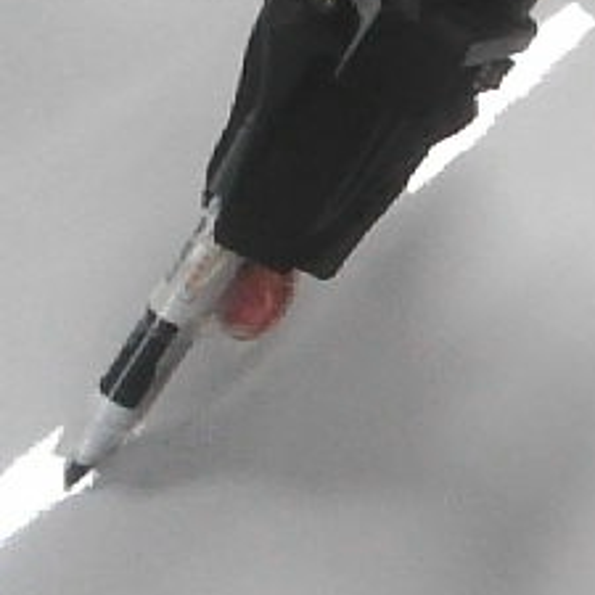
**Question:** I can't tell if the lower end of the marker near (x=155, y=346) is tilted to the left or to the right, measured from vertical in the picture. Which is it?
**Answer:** to the left

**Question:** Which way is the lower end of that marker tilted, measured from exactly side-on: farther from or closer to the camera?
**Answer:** farther from the camera

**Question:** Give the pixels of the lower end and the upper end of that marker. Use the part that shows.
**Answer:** (x=69, y=488) and (x=235, y=212)

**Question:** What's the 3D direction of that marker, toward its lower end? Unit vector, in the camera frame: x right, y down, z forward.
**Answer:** x=-0.44, y=0.77, z=0.46

